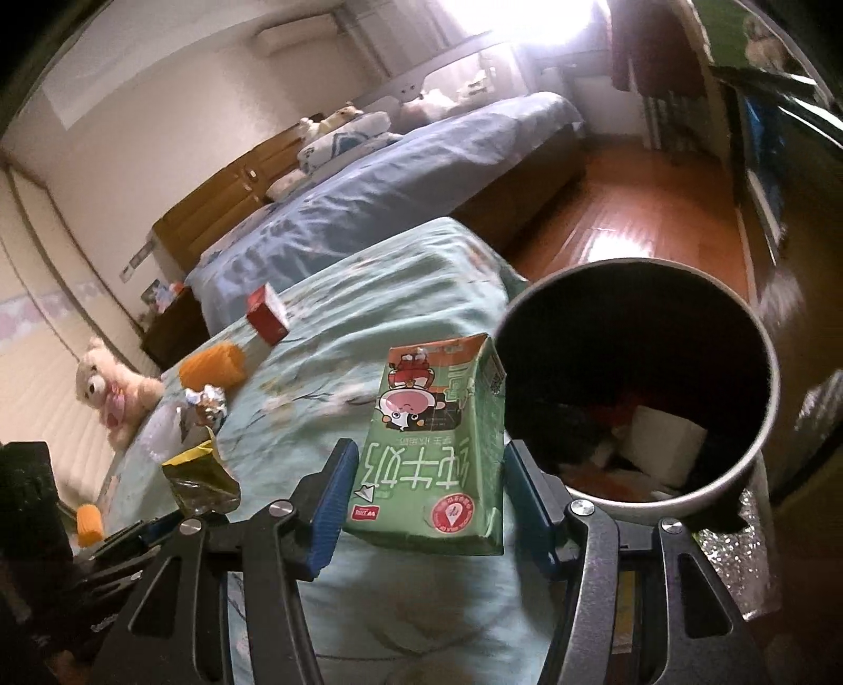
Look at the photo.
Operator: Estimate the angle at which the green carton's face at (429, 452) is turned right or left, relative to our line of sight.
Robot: left by 23°
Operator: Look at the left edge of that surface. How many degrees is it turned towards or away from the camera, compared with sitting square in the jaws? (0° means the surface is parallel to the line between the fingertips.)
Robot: away by 21°
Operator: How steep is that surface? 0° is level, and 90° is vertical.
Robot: 5°
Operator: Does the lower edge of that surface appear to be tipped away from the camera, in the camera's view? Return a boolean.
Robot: false
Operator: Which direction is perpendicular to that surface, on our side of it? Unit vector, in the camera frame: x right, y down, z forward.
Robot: (-0.37, -0.66, -0.65)
